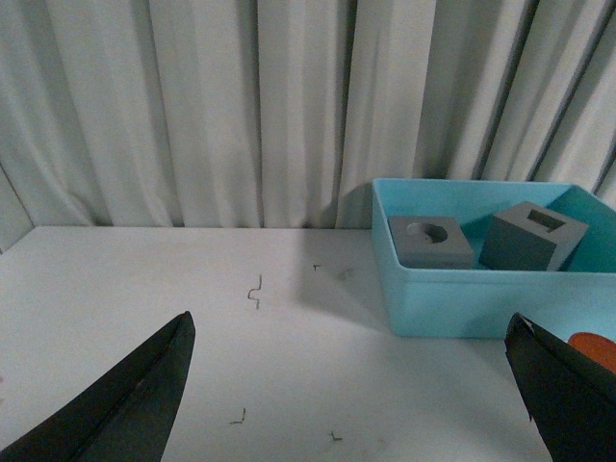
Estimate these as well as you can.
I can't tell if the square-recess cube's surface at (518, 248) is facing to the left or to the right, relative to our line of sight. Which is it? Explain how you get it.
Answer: Normal (right, down, forward): [-0.85, 0.25, -0.47]
Result: To the left
